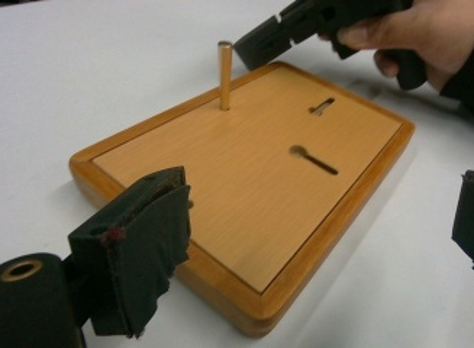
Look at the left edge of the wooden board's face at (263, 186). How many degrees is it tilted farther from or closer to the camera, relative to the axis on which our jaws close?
9 degrees closer

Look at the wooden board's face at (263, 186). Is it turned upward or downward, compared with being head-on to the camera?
up

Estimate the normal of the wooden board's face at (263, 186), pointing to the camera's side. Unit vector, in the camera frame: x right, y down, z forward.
[0.03, -0.70, -0.71]

